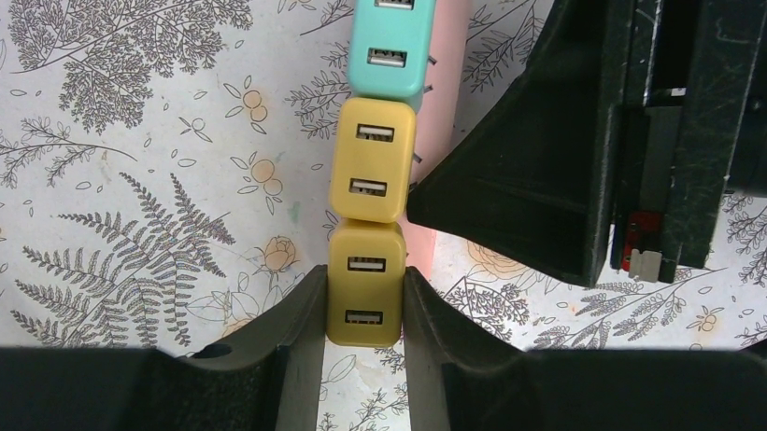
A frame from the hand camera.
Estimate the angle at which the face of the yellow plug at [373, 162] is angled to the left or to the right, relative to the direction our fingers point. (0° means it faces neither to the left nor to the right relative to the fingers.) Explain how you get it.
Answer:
Normal (right, down, forward): x=-0.03, y=0.09, z=-1.00
Fingers: x=-0.02, y=-0.75, z=0.66
Result: 4° to the left.
